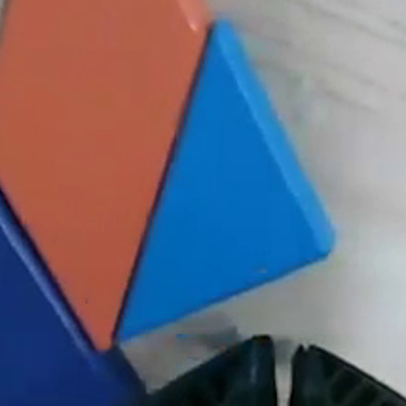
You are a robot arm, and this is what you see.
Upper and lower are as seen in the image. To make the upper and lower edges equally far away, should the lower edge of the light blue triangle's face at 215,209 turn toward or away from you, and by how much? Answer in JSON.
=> {"turn": "toward", "degrees": 16}
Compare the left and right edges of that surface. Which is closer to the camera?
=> right
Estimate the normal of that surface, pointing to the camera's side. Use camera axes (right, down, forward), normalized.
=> [-0.27, 0.26, -0.93]
